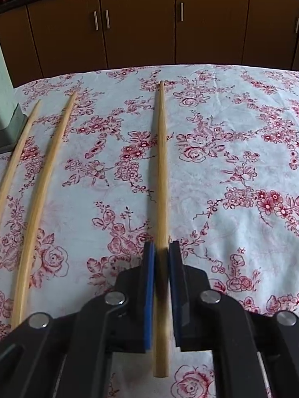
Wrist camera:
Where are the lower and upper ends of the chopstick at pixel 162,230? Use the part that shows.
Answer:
161,377 and 162,82
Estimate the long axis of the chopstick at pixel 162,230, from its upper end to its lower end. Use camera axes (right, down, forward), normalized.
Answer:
[-0.03, 0.78, -0.62]
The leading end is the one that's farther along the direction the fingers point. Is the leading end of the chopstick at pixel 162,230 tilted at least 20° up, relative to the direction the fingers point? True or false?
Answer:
True.
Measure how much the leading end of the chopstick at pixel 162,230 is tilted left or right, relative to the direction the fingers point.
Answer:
0°.
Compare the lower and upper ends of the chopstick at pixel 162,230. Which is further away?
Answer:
Upper.
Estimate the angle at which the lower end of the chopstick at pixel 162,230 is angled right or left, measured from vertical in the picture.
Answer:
0°.
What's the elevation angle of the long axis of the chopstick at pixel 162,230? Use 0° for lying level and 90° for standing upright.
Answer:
1°.
